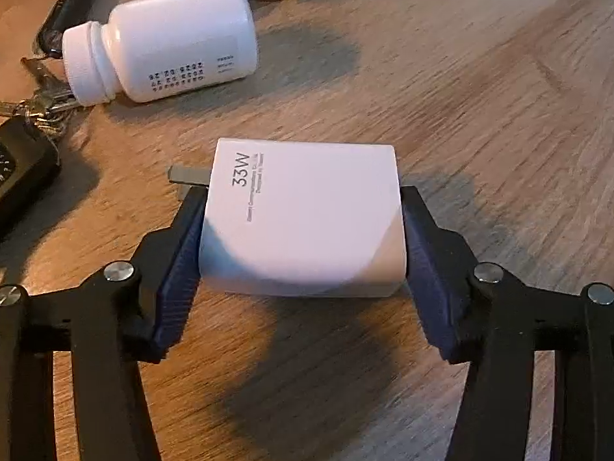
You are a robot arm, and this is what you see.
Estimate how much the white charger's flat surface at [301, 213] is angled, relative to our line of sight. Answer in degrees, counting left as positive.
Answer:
-1
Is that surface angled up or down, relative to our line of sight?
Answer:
up
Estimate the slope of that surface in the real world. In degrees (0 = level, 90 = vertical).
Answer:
2°
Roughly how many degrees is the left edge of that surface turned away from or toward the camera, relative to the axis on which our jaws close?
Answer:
1° toward the camera
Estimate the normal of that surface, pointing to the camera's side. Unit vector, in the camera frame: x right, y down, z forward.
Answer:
(0.02, -0.38, -0.93)
